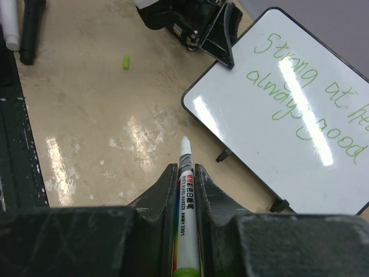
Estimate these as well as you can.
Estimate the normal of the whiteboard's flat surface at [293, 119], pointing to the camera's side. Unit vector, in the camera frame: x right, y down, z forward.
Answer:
x=-0.24, y=-0.05, z=-0.97
